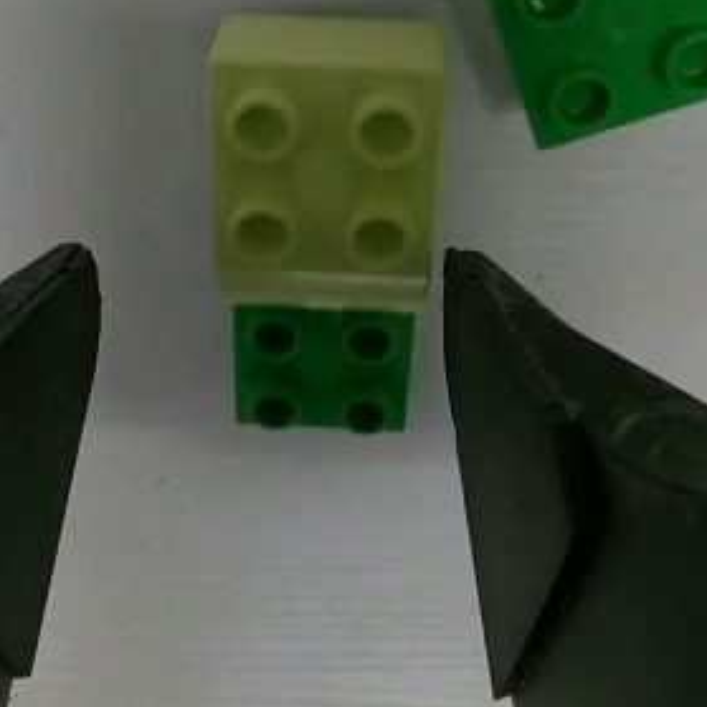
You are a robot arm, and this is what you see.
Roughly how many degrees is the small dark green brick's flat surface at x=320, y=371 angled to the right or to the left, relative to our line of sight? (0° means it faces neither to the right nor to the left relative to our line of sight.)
2° to the left.
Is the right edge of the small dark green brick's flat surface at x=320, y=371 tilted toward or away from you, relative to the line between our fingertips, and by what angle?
1° toward me.
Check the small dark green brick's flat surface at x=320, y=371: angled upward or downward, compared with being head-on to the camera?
Downward.
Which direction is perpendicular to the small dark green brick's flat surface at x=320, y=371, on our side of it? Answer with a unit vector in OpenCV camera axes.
[0.00, 0.68, -0.73]
